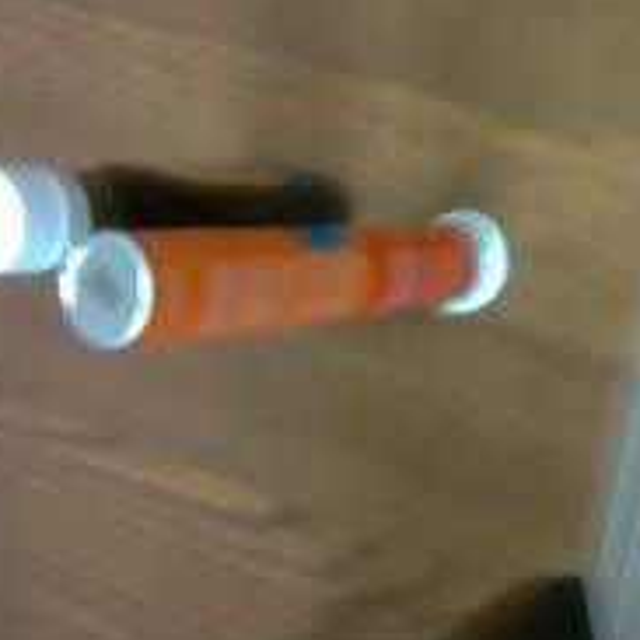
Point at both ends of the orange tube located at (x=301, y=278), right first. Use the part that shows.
(x=506, y=262) and (x=60, y=296)
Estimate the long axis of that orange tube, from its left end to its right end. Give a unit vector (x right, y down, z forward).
(0.69, -0.08, 0.72)
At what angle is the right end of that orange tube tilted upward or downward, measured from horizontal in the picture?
upward by 4 deg
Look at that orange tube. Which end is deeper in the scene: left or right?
the right end
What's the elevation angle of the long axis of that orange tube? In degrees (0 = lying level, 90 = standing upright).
90 deg
